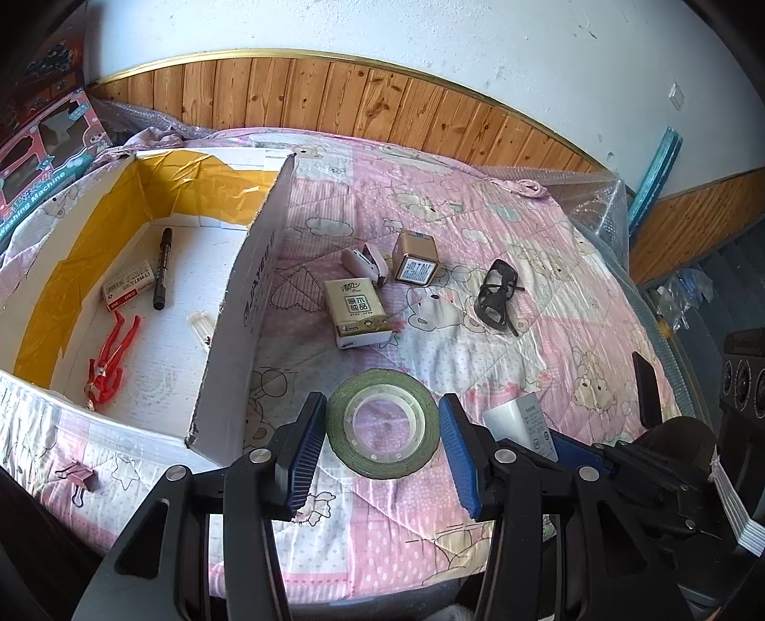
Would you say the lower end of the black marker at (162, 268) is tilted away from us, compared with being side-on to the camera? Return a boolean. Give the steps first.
Ends: lower (157, 310); upper (169, 227)
Axis, upper to lower (right, down, forward): (0.40, 0.77, -0.50)
Result: False
